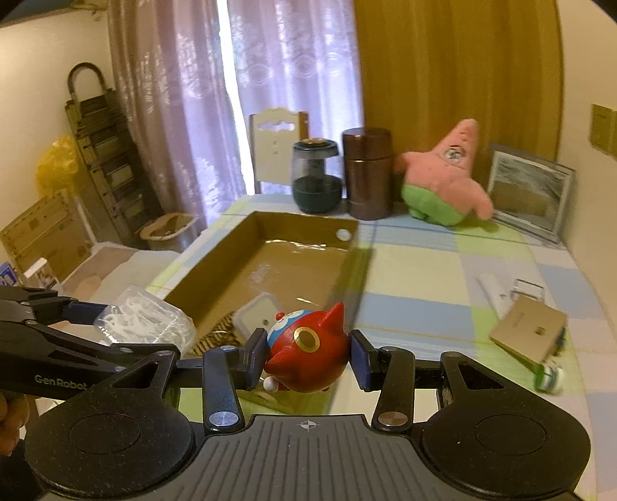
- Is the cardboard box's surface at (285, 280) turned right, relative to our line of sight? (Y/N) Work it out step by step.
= Normal (right, down, forward): x=-0.07, y=-0.83, z=-0.55
Result: N
